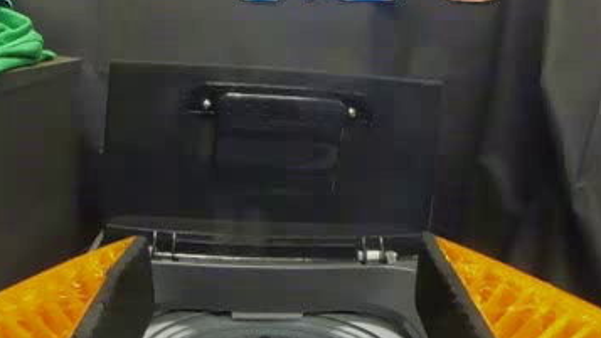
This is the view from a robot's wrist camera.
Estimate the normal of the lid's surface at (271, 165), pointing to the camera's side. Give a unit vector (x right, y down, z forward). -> [0.15, 0.22, -0.96]
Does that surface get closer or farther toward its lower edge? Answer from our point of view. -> Farther.
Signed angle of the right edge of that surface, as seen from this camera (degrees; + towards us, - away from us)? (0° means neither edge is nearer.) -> -6
